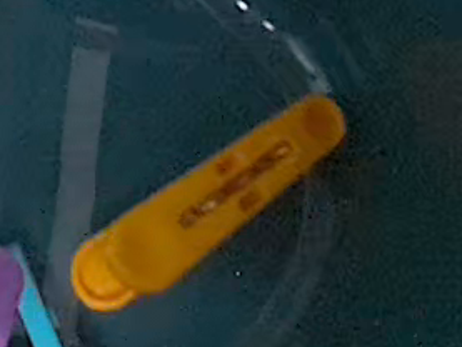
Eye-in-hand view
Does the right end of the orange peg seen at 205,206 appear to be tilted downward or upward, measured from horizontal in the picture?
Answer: Upward
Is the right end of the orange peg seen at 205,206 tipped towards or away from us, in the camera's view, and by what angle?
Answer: 15° away from us
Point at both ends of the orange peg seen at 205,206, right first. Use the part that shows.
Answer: 339,108 and 79,298
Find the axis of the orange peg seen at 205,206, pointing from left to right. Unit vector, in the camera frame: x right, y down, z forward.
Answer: x=0.78, y=-0.56, z=0.28
